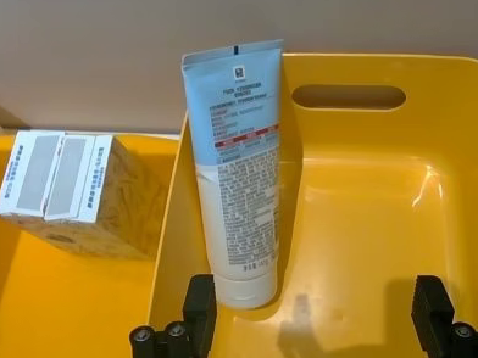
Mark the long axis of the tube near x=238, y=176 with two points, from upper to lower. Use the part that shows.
x=232, y=41 and x=244, y=308
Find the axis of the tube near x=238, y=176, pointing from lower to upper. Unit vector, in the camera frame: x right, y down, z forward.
x=-0.04, y=-0.96, z=-0.28
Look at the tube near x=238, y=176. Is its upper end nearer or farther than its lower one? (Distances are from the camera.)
Nearer
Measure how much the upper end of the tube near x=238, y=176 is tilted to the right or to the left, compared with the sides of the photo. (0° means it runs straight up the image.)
3° to the left
